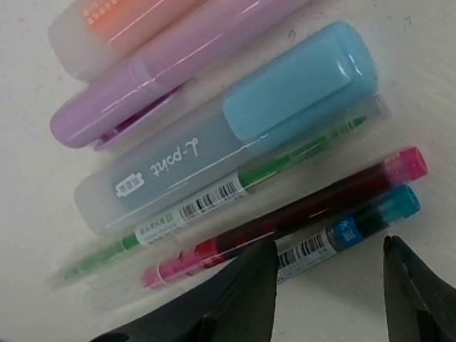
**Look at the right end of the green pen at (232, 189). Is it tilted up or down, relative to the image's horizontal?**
up

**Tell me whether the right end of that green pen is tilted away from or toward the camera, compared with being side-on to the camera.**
toward

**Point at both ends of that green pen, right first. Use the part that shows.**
(387, 106) and (53, 285)

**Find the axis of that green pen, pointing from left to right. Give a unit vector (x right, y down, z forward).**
x=0.74, y=-0.43, z=-0.52

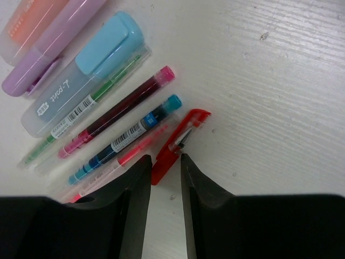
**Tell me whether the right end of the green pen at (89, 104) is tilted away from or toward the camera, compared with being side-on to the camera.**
toward

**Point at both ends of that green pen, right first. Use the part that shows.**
(150, 49) and (19, 167)

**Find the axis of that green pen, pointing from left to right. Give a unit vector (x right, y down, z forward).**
x=0.78, y=-0.54, z=-0.32

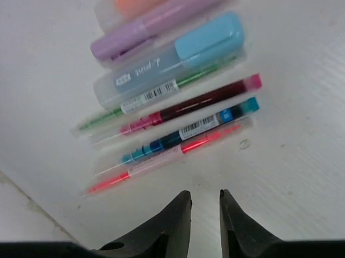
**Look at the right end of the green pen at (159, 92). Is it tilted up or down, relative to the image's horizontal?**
up

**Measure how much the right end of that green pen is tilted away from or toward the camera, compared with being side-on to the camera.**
toward by 23°

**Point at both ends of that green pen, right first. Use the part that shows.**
(238, 57) and (77, 130)

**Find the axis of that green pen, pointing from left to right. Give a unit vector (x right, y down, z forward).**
x=0.86, y=-0.36, z=-0.37

